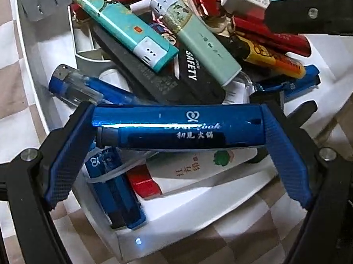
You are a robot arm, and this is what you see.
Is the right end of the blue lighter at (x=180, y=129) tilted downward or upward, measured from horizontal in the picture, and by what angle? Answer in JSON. {"direction": "none", "degrees": 0}
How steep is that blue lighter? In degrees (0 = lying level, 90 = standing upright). 15°
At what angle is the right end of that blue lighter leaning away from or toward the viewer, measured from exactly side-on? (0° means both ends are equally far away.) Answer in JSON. {"direction": "toward", "degrees": 1}
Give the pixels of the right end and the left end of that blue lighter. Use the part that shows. (x=268, y=125) and (x=92, y=125)
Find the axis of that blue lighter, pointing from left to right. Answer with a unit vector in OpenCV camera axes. x=1.00, y=0.00, z=-0.03
